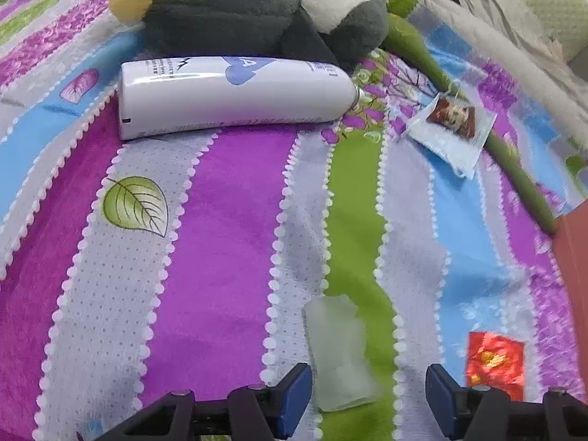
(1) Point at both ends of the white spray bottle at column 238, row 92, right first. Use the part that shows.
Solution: column 359, row 96 and column 118, row 105
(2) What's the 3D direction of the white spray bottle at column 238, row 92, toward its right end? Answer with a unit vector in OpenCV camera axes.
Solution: [0.83, -0.18, 0.52]
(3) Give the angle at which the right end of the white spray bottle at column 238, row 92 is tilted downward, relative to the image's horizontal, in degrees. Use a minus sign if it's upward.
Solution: -2
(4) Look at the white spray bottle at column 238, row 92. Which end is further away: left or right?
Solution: The right end
